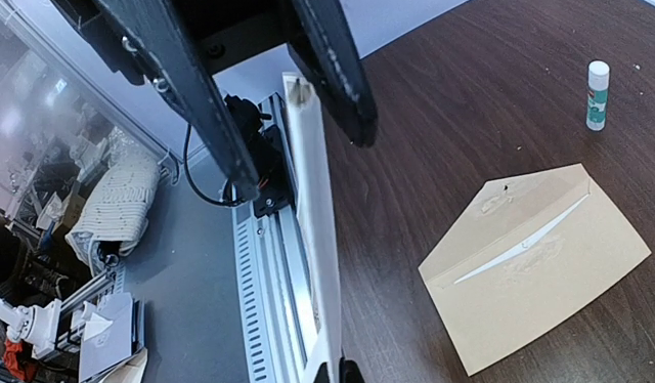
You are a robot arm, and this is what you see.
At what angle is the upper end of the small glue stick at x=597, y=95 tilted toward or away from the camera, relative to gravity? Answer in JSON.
{"direction": "away", "degrees": 1}
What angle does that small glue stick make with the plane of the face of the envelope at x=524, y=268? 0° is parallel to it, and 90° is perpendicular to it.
88 degrees
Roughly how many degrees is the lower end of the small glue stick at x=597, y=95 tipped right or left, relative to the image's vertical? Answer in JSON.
{"direction": "left", "degrees": 4}
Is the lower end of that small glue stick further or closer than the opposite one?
further
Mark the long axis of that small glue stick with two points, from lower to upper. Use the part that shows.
x=594, y=130 and x=599, y=60
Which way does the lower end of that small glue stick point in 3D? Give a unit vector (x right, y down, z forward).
x=0.48, y=0.54, z=0.69
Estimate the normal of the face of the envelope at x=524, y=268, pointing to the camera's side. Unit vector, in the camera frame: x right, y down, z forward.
x=-0.47, y=-0.51, z=-0.71
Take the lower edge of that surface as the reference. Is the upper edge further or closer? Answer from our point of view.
further
